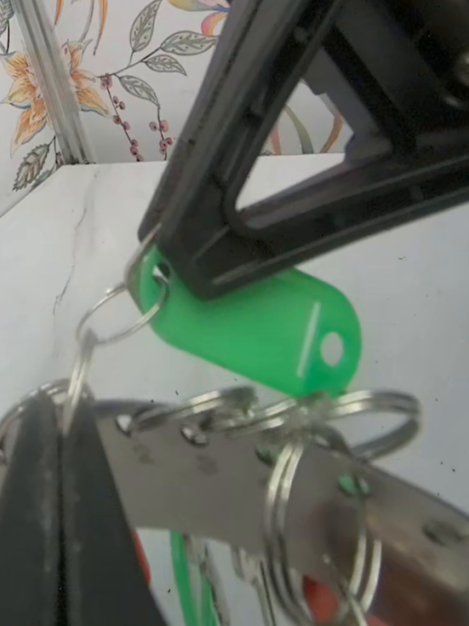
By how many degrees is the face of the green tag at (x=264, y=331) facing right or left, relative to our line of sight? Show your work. Normal (right, down, forward): [0.43, 0.16, -0.89]
Result: Right by 28 deg.
